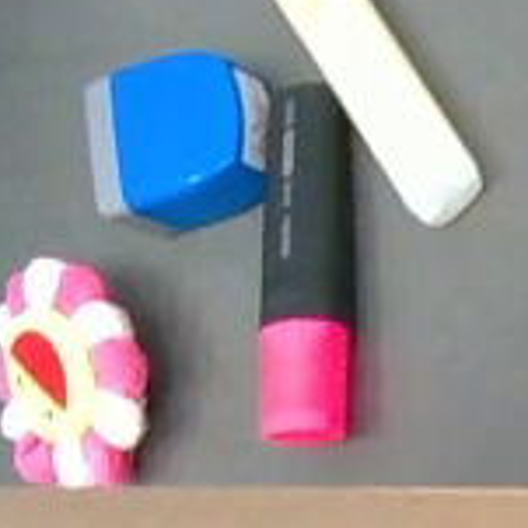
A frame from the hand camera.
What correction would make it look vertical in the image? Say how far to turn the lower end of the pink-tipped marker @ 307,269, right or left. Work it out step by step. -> Ends: lower 305,445; upper 310,81
Result: turn it right by 1 deg
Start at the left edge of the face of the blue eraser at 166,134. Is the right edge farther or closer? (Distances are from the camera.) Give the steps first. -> Normal (right, down, forward): [-0.67, -0.27, -0.69]
Result: closer
